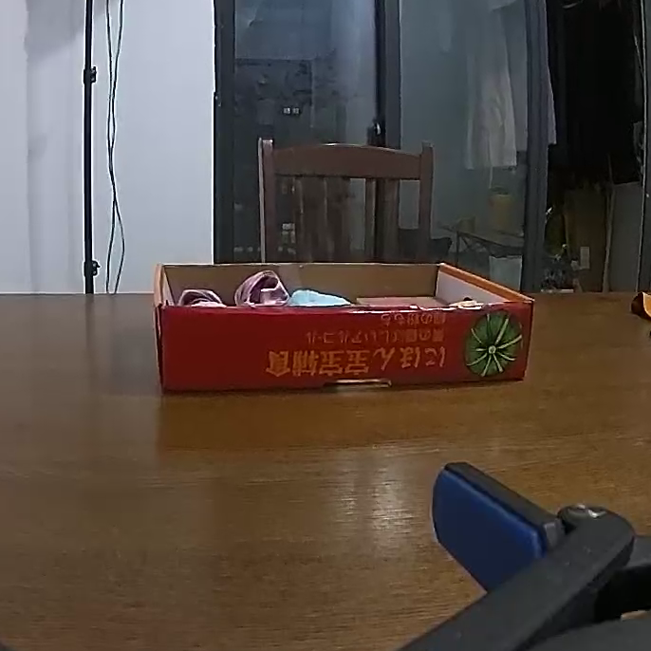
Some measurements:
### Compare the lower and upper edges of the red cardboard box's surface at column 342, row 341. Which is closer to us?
Upper

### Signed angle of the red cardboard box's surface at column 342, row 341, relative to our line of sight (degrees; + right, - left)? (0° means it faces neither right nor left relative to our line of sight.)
14

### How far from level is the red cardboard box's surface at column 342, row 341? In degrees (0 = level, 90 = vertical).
89°

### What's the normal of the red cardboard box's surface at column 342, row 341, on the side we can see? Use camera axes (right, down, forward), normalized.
(0.21, 0.27, -0.94)

